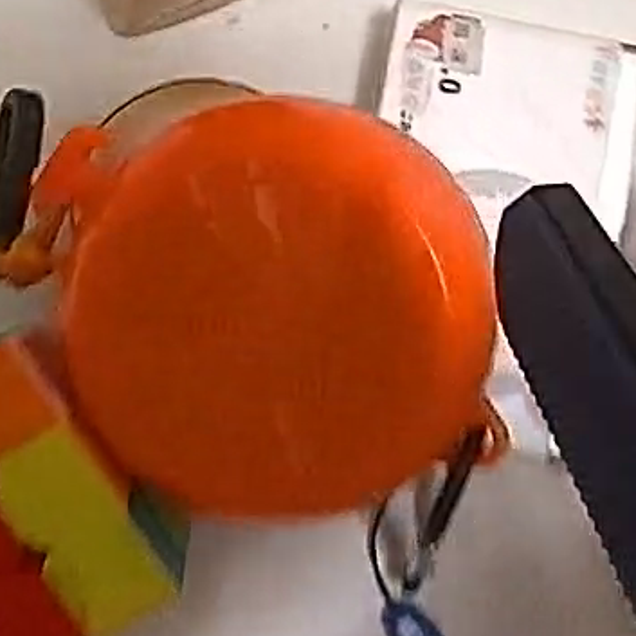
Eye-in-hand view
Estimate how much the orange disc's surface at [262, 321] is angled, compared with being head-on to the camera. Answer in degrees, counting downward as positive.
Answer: 10
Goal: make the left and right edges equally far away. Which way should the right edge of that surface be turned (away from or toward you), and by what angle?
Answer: Turn it 6 degrees away from me.
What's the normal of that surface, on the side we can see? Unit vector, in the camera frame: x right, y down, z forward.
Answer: [-0.05, 0.18, -0.98]
